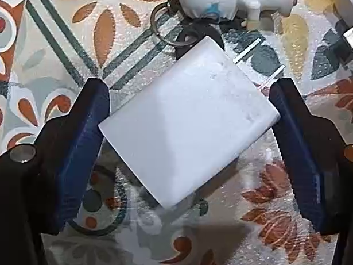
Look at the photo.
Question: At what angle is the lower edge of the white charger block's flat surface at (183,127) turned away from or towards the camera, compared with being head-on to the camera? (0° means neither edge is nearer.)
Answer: 4 deg towards the camera

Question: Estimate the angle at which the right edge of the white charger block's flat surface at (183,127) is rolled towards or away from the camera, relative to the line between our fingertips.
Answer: 1 deg towards the camera

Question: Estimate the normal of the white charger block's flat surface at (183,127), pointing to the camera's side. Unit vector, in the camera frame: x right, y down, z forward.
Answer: [-0.04, -0.05, -1.00]

